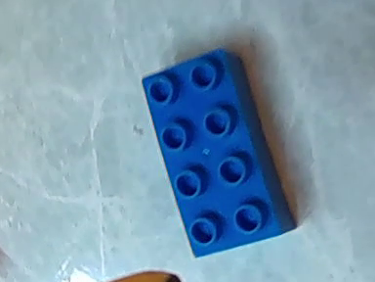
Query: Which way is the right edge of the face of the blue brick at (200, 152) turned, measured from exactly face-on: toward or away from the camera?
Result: toward
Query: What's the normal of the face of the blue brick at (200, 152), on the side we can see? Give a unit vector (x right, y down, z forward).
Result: x=-0.41, y=-0.03, z=-0.91
